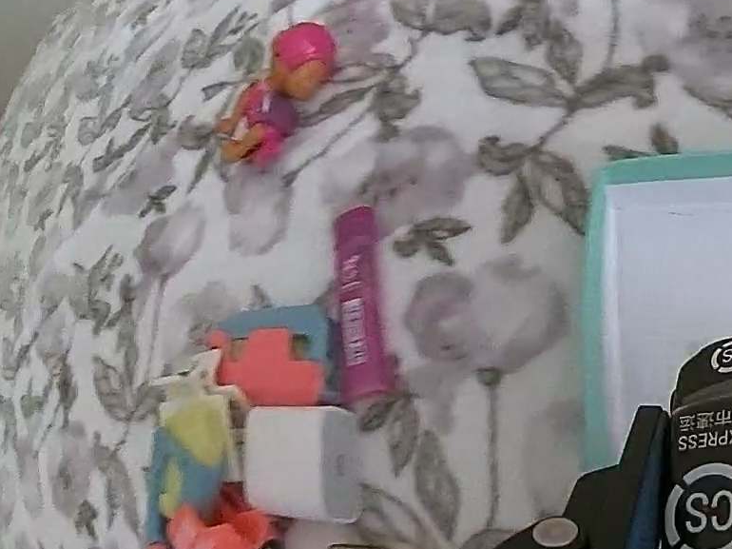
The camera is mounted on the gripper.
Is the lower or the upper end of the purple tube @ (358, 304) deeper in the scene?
the upper end
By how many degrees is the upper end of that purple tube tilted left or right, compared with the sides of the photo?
left by 3°
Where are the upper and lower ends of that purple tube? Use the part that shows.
(356, 206) and (368, 403)
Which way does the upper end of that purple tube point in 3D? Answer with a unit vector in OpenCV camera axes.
(-0.04, -0.91, 0.42)
